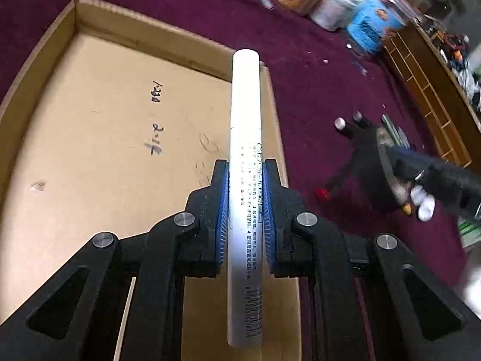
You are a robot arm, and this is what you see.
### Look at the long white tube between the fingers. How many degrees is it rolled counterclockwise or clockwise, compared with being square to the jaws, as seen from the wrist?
0 degrees.

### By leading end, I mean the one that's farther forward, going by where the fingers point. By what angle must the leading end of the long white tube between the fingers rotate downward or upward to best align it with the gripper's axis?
Turn it 47 degrees downward.

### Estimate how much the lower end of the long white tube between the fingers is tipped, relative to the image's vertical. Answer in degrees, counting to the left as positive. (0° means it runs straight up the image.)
0

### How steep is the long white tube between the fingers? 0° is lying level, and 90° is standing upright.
10 degrees.

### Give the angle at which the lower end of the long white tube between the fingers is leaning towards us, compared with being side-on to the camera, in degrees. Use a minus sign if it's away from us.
9

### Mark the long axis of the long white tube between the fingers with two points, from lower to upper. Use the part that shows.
<246, 347> and <245, 49>

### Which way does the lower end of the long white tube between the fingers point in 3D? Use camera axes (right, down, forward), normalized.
(0.00, 0.98, -0.18)

